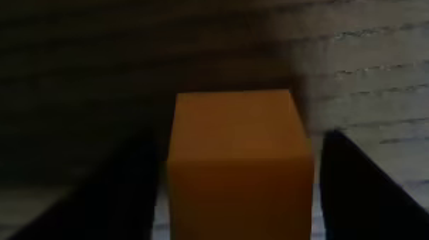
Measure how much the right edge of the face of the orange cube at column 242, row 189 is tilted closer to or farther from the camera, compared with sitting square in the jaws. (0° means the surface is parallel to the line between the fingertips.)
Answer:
8° farther
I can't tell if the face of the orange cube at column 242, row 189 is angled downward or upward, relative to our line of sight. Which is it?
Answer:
Down
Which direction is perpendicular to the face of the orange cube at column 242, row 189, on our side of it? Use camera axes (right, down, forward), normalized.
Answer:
(0.04, 0.39, -0.92)
